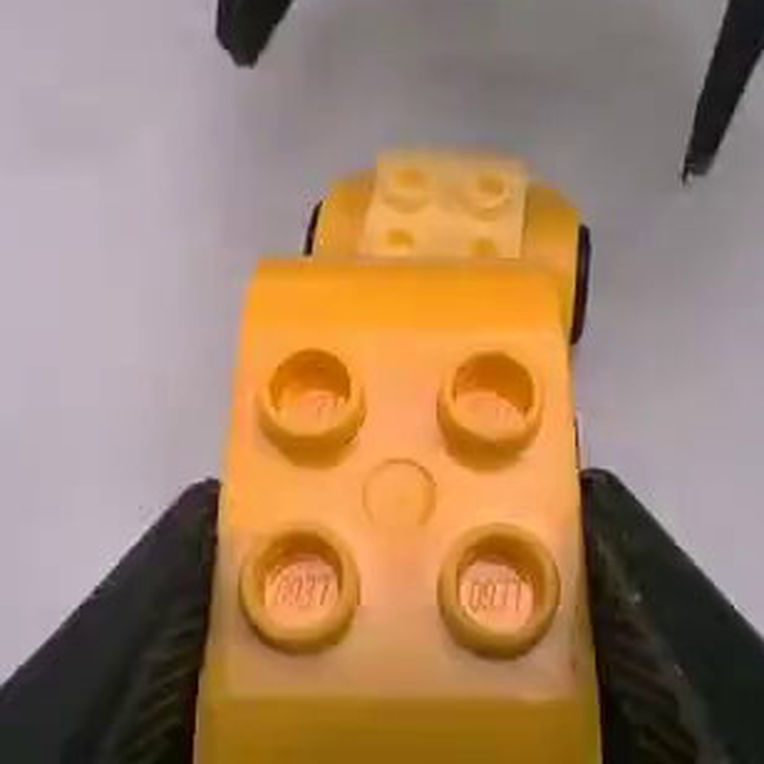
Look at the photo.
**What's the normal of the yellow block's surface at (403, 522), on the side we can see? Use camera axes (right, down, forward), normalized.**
x=-0.05, y=-0.35, z=-0.93

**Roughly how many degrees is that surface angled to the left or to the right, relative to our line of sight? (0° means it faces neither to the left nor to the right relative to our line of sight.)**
2° left

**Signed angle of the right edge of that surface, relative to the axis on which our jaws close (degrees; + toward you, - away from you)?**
2

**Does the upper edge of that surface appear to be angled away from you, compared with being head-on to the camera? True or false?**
True

